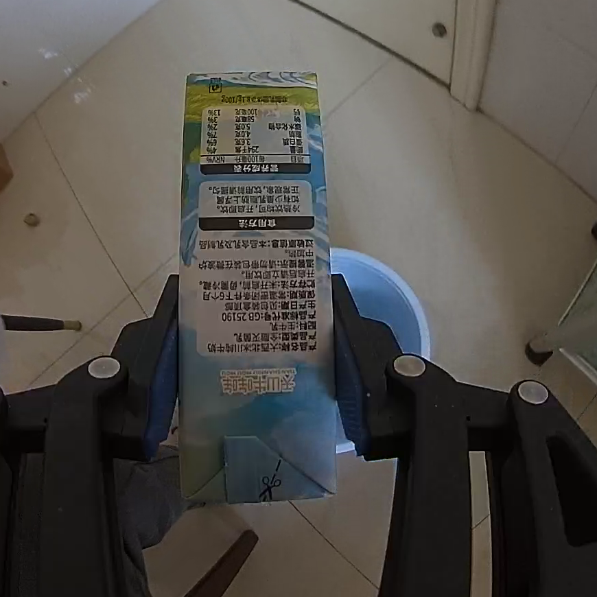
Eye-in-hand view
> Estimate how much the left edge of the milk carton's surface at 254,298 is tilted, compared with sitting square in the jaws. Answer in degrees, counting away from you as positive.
-1
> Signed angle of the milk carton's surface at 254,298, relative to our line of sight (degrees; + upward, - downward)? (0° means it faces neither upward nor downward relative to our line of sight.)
6
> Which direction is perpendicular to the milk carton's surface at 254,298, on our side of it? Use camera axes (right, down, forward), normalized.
(0.14, -0.10, -0.99)
